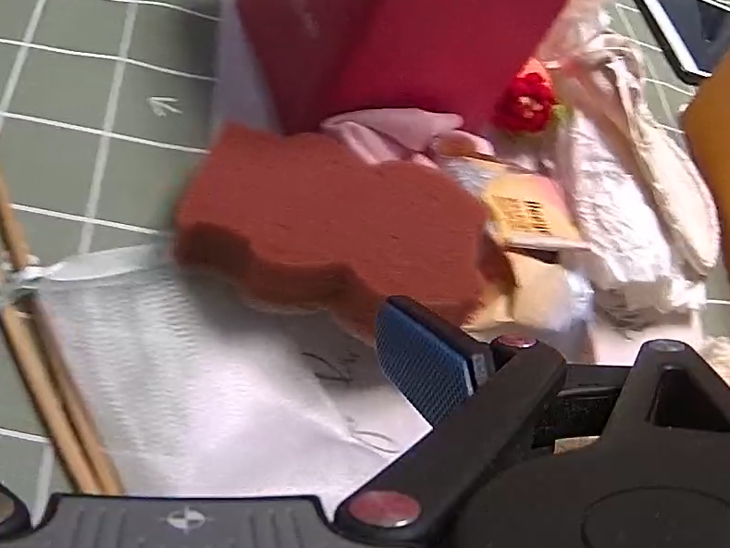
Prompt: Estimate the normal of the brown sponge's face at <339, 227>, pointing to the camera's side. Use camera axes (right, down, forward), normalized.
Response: [0.24, -0.60, -0.76]

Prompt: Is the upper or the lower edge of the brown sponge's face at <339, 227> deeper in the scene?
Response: The upper edge.

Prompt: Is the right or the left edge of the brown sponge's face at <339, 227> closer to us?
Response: The left edge.

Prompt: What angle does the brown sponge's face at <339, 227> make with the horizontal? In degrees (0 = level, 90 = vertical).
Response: 12 degrees.

